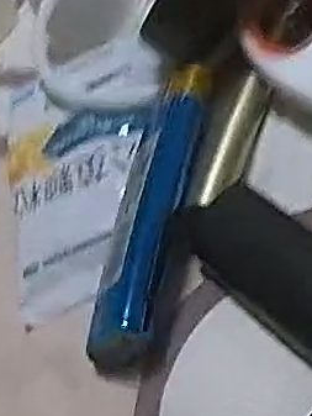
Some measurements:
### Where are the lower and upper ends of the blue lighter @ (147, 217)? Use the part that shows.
(112, 374) and (197, 64)

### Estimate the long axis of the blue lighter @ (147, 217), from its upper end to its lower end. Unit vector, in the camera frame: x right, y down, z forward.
(-0.25, 0.80, -0.55)

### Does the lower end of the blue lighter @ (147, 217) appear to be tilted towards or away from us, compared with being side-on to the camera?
Towards us

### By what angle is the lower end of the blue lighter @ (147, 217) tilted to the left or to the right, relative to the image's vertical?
To the left by 15°

